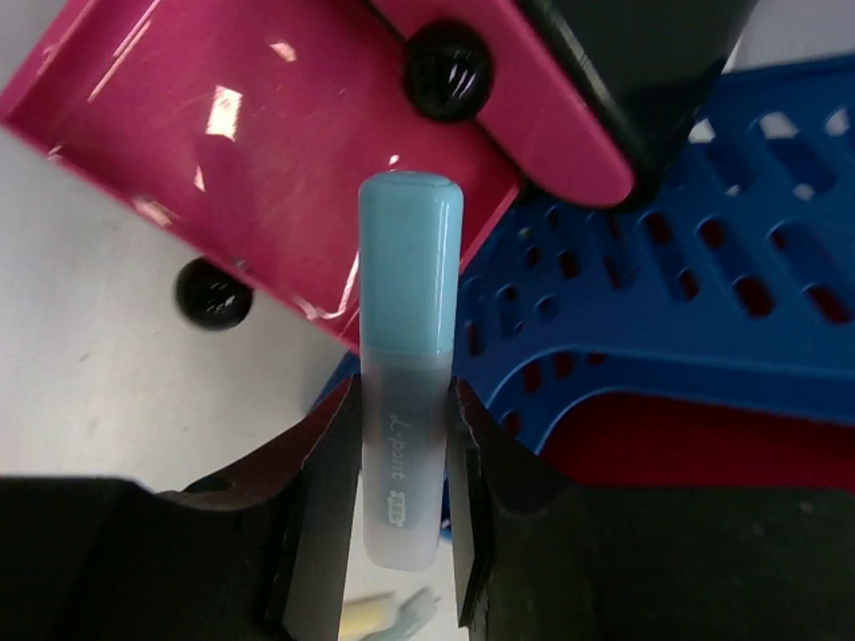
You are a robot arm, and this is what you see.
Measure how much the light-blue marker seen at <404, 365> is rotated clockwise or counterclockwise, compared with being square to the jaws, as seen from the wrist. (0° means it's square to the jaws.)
CW by 2 degrees
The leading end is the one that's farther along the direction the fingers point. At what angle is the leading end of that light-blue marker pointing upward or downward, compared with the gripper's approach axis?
Up by 61 degrees
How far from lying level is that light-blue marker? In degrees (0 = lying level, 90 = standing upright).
6 degrees
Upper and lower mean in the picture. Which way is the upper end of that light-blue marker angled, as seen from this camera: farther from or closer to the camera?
Closer
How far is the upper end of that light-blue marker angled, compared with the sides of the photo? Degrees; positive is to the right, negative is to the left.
2
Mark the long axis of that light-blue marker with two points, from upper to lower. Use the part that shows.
<411, 171> and <398, 569>
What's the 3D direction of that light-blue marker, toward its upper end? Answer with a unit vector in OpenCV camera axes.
x=0.04, y=-0.93, z=-0.35
